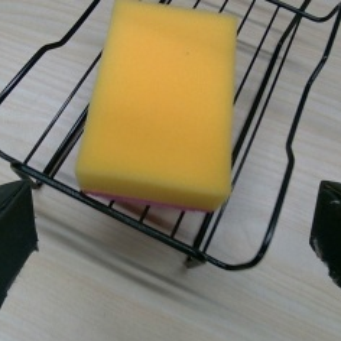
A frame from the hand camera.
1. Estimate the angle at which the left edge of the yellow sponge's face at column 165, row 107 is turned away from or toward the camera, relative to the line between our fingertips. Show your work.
Normal (right, down, forward): (0.12, -0.36, -0.93)
Line between the fingertips: (1.00, 0.01, 0.09)
Result: toward by 2°
